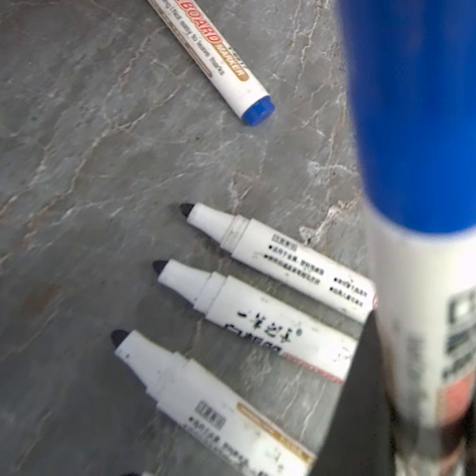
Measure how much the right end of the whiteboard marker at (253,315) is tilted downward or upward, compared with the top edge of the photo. Down by 28 degrees.
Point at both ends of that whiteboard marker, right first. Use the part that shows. (350,367) and (154,262)
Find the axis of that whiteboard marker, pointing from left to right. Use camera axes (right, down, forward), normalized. x=0.87, y=0.50, z=-0.04
